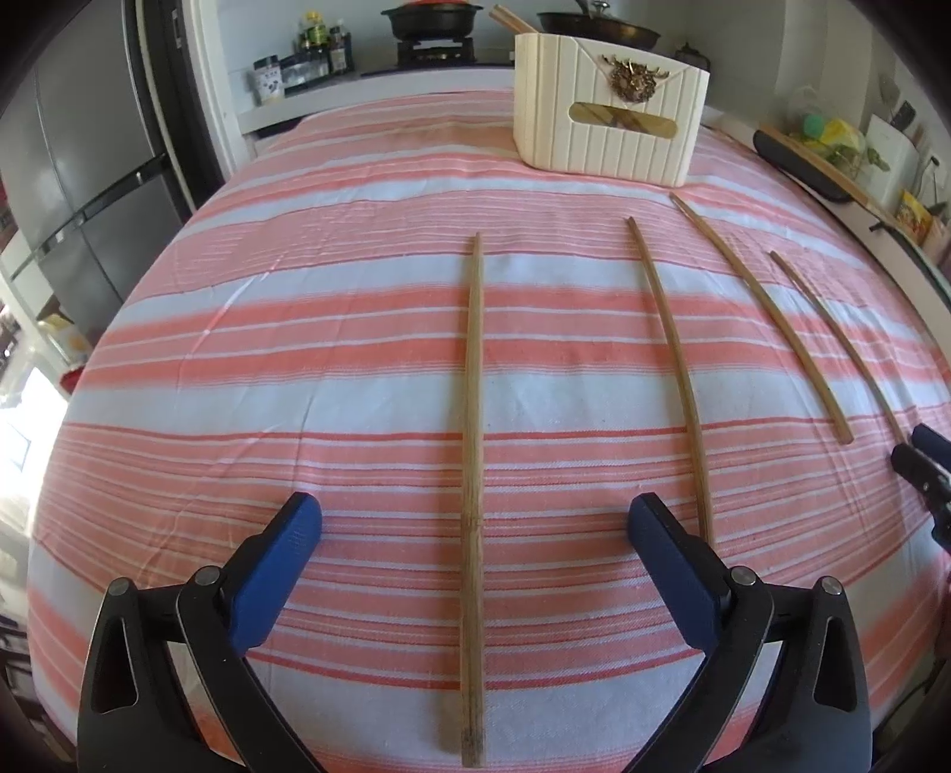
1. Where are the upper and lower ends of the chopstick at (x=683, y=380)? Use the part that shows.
(x=630, y=217) and (x=707, y=550)
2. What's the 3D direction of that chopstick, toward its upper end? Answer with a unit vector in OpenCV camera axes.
(0.13, -0.81, 0.58)
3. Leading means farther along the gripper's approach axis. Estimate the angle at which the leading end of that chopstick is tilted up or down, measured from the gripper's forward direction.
40° up
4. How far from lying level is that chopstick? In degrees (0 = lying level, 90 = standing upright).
0°
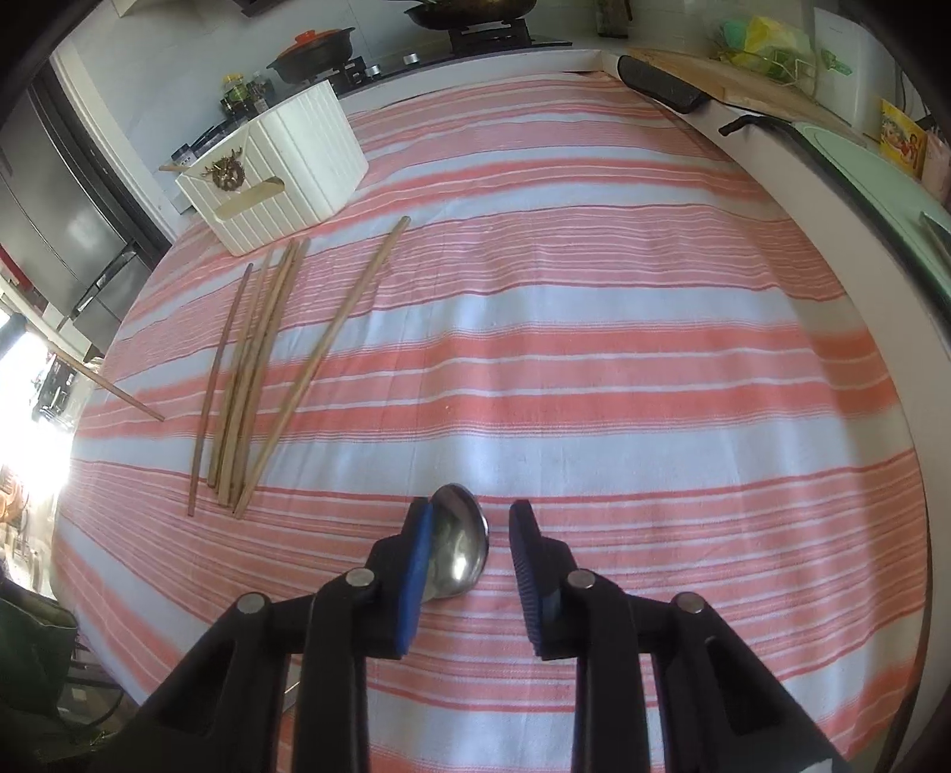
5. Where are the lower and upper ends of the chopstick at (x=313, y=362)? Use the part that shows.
(x=238, y=518) and (x=409, y=218)
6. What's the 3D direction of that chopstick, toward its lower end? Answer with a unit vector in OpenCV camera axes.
(-0.33, 0.84, -0.43)
